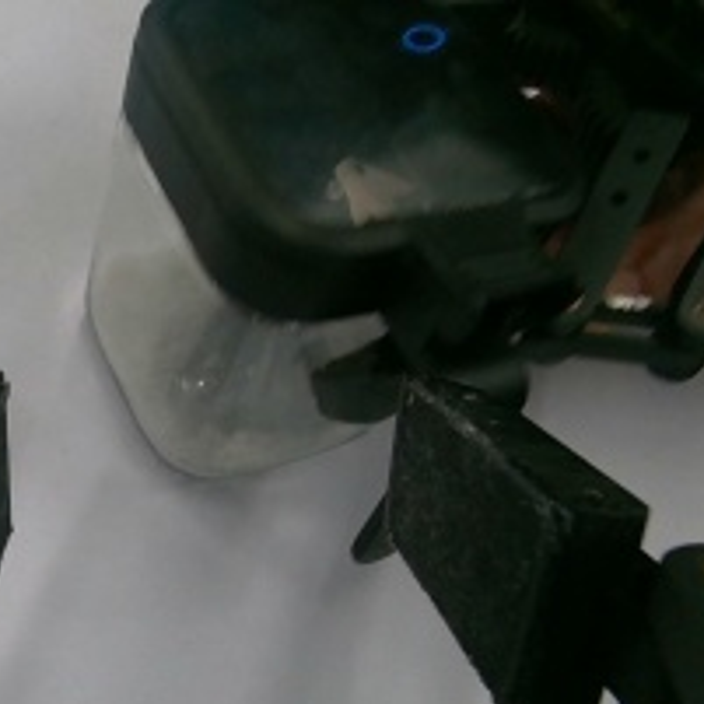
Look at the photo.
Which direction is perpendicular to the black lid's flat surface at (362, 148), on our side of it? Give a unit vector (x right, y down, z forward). x=0.37, y=-0.48, z=-0.80
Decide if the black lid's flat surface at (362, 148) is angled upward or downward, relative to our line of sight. up
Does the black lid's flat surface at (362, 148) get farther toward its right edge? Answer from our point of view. yes
